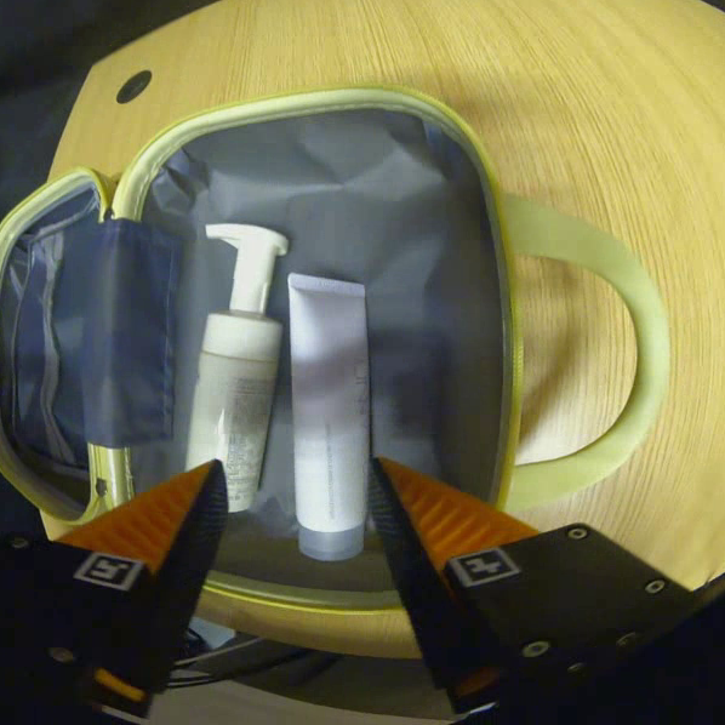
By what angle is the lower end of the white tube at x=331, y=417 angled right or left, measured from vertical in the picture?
0°

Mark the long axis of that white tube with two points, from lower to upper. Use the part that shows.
x=329, y=559 and x=329, y=273

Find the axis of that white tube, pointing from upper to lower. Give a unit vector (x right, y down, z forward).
[0.02, 1.00, 0.05]

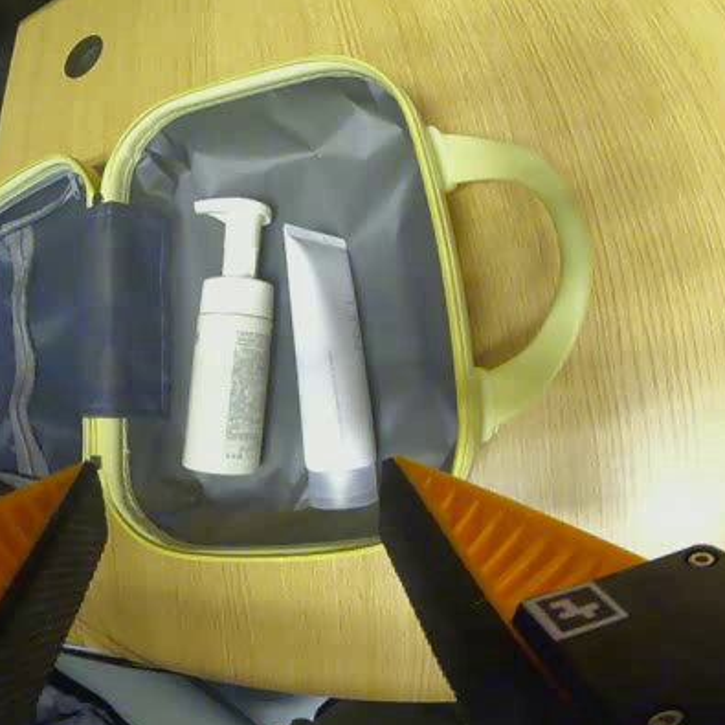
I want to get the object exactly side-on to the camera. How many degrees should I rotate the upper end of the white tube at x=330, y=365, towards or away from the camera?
turn it 4° towards the camera

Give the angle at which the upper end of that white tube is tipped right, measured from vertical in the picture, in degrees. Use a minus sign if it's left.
-6

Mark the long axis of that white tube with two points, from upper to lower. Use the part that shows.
x=313, y=221 and x=343, y=509

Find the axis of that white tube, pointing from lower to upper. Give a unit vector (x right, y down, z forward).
[-0.11, -0.99, 0.06]

